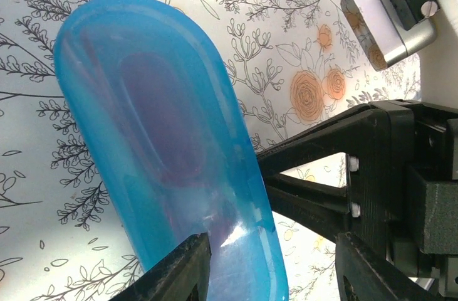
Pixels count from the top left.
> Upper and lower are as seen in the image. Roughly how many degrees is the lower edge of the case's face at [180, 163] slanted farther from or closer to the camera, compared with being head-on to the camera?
8° farther from the camera
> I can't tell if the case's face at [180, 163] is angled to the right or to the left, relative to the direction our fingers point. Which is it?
to the right
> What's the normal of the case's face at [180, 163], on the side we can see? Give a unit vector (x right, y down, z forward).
[0.22, 0.09, -0.97]
